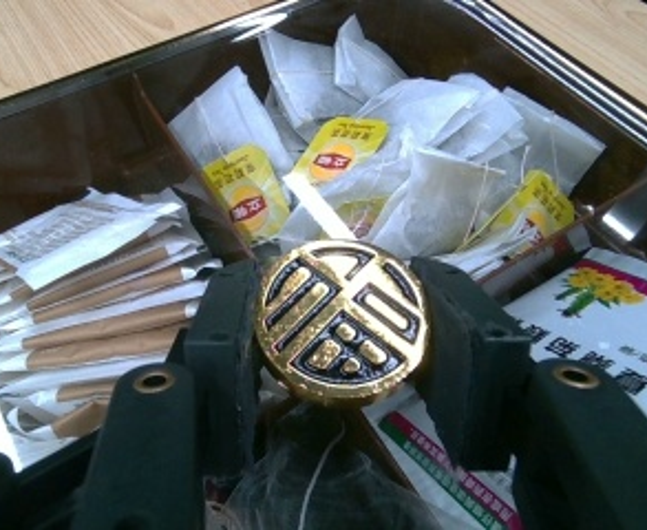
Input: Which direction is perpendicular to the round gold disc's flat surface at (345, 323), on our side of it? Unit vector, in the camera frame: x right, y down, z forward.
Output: [-0.01, -0.51, -0.86]
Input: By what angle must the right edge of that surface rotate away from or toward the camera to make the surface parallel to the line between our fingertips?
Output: Turn it 4° away from the camera.
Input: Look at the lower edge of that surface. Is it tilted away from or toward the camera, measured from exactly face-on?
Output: Toward.
